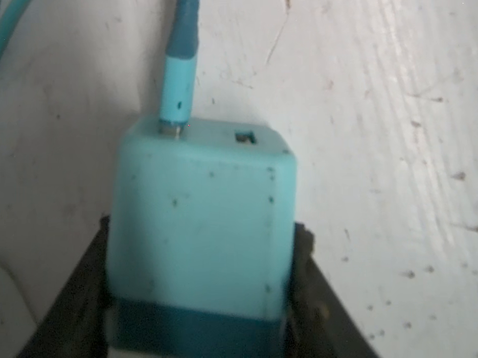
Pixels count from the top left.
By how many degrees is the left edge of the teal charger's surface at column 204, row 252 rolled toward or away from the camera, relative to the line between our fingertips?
Away from the camera by 3°
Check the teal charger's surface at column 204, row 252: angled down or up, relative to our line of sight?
Down
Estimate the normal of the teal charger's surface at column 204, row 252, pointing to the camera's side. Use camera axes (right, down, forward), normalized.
[0.08, 0.33, -0.94]
